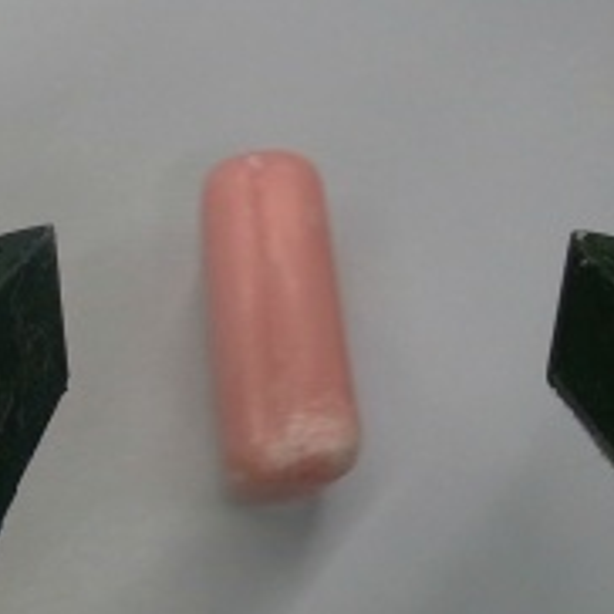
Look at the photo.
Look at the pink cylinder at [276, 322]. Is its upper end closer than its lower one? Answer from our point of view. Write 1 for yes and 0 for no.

0

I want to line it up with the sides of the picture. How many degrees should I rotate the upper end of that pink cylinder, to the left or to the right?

turn it right by 6°

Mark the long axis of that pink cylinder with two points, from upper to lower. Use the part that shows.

[257, 151] and [295, 495]

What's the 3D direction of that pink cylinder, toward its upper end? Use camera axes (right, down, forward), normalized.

(-0.12, -0.93, 0.35)

